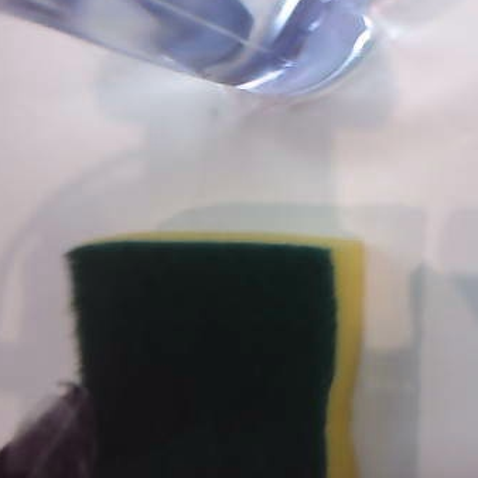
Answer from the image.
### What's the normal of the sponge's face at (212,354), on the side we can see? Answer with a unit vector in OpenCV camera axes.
(-0.44, 0.13, -0.89)

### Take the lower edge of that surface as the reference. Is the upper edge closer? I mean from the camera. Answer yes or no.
yes

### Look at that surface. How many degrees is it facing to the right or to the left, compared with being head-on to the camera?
29 deg to the left

